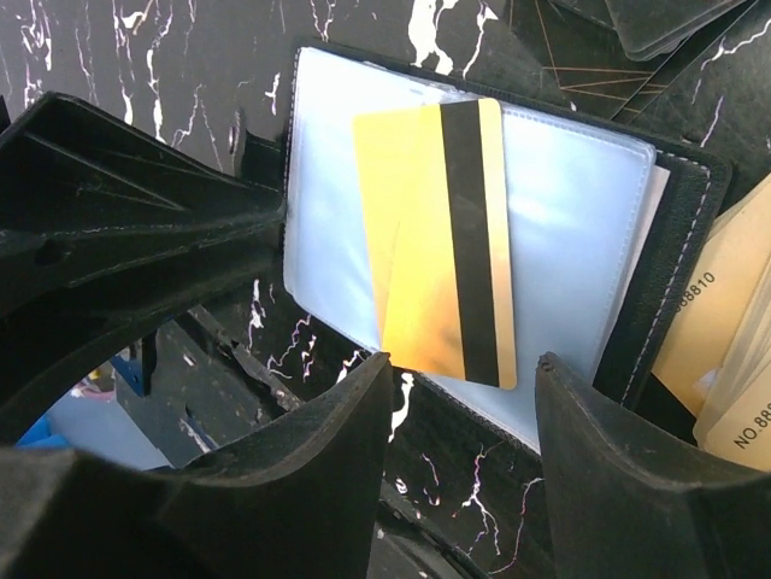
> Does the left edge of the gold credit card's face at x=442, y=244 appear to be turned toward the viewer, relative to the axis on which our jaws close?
No
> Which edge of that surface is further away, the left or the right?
Left
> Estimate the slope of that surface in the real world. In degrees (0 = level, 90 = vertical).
2 deg
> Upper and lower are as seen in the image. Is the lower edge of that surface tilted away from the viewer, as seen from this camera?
Yes
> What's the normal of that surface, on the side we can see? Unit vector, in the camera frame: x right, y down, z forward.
(-0.68, 0.25, -0.69)
